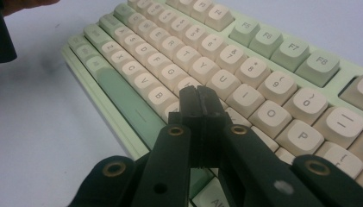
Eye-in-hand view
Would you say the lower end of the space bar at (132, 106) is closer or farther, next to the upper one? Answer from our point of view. Closer
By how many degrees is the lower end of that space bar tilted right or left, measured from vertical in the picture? Right by 39 degrees
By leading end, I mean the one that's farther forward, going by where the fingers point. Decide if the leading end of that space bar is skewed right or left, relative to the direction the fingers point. Left
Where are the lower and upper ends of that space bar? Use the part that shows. (160, 141) and (102, 70)
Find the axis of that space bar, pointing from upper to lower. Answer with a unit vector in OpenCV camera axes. x=0.62, y=0.59, z=-0.52
